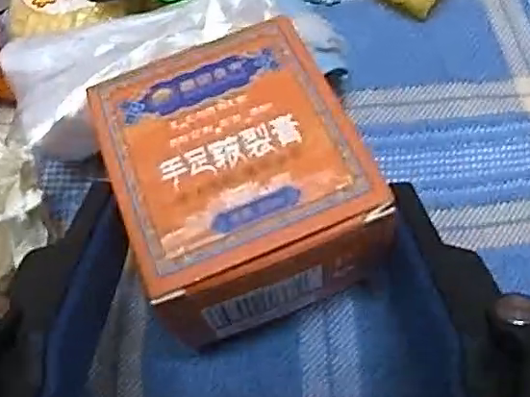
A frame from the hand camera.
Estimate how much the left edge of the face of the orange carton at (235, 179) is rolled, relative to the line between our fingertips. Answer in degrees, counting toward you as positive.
-5
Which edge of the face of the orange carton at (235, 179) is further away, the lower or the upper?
The upper edge
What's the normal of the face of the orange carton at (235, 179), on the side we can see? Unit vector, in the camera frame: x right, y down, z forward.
x=-0.07, y=-0.41, z=-0.91
